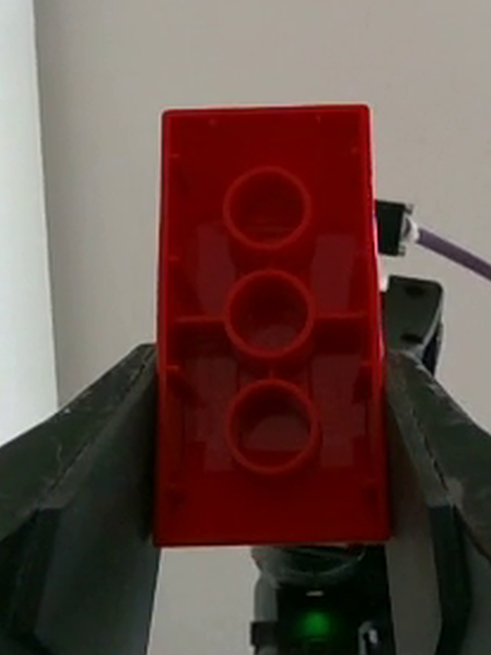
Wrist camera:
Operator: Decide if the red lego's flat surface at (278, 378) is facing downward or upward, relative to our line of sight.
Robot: upward
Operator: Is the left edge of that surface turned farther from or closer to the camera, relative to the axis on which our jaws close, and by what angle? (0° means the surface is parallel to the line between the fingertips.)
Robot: 1 degree closer to the camera
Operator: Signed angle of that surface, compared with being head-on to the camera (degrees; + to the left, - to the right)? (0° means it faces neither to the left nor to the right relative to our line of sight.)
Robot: 2
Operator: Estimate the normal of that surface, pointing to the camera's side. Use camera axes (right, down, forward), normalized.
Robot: [-0.07, -0.25, -0.97]
